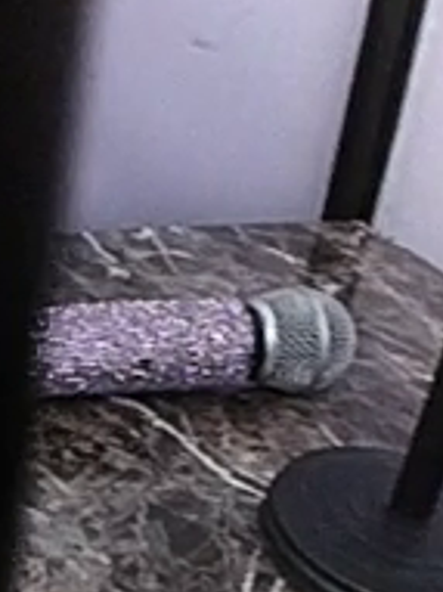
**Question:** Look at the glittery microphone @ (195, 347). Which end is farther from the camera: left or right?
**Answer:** right

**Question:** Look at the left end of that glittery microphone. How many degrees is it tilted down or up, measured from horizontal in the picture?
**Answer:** down by 2°

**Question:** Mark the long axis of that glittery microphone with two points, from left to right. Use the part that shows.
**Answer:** (38, 354) and (352, 343)

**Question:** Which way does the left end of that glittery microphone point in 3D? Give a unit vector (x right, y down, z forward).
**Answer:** (-0.92, 0.02, -0.39)

